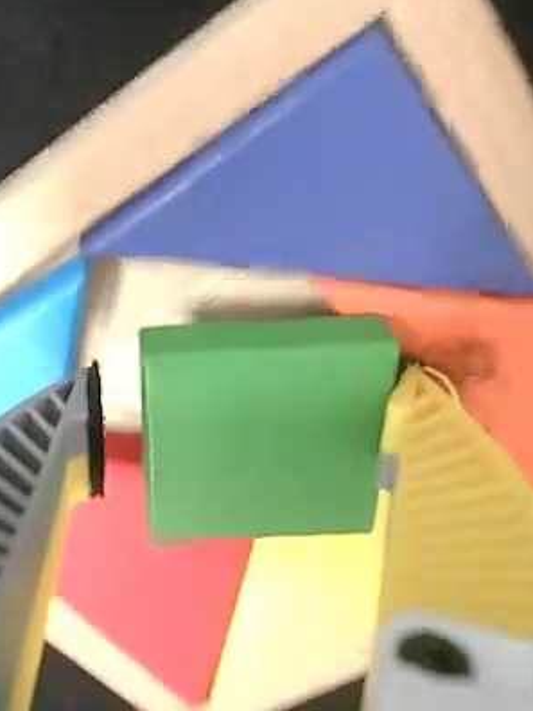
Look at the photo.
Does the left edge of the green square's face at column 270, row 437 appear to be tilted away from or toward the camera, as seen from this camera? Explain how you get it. Normal (right, down, forward): x=0.13, y=0.58, z=-0.81
Result: Toward the camera.
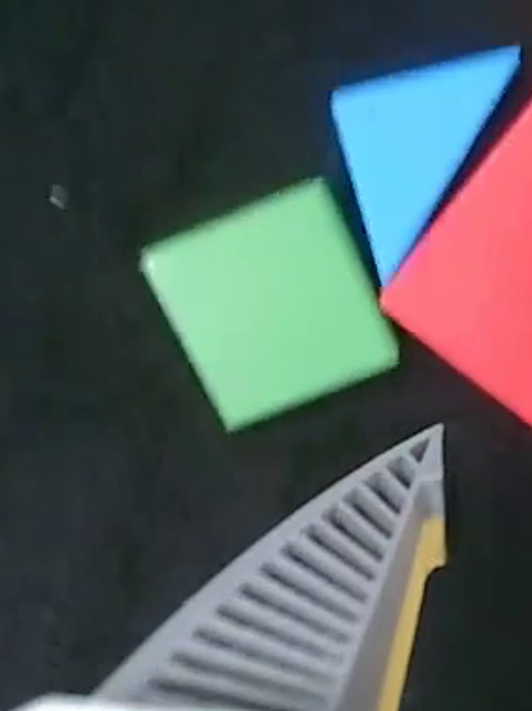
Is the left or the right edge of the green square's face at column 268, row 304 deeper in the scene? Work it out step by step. Normal (right, down, forward): x=-0.17, y=0.30, z=-0.94
Result: The left edge.
